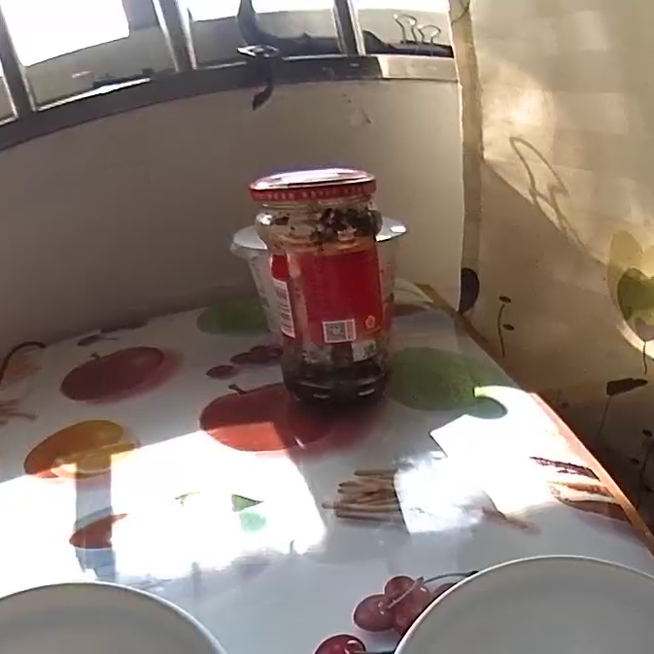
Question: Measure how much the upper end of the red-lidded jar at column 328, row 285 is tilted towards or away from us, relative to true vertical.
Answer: away from us by 1 degree

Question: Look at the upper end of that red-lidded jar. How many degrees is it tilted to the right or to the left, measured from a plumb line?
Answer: to the left by 1 degree

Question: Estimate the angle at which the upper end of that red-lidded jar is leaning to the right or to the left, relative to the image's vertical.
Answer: to the left by 8 degrees

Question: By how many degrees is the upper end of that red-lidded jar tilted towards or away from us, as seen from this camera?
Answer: towards us by 18 degrees

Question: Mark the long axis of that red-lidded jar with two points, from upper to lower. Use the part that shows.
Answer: column 309, row 169 and column 343, row 402

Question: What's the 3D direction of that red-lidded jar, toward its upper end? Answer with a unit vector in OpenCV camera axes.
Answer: [-0.10, -0.93, -0.36]

